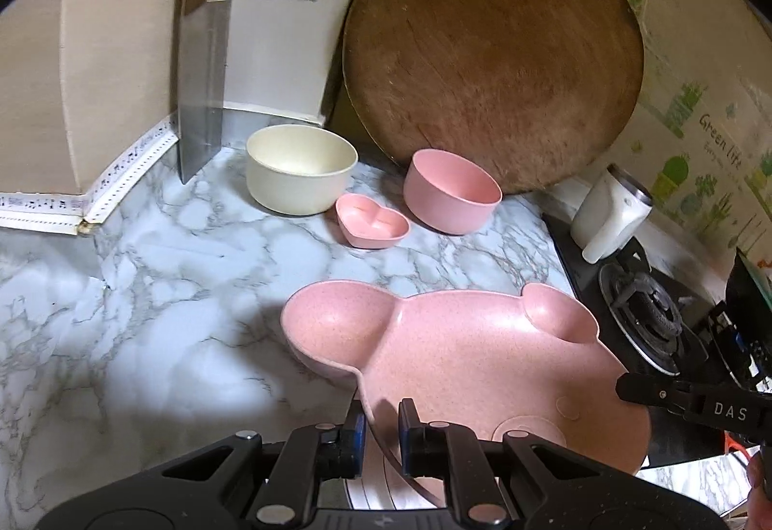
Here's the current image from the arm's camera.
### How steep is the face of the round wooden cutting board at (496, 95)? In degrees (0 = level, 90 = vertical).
87°

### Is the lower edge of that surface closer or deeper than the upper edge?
deeper

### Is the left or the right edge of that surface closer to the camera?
left

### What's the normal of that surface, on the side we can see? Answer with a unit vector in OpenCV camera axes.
[0.07, 0.73, -0.67]

